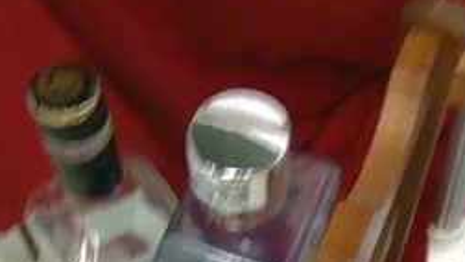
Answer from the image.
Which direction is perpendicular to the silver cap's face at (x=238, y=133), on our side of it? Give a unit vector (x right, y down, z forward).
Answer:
(-0.15, -0.55, -0.82)
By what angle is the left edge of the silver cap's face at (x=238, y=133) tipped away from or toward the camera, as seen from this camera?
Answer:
10 degrees away
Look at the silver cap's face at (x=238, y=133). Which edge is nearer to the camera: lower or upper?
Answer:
lower
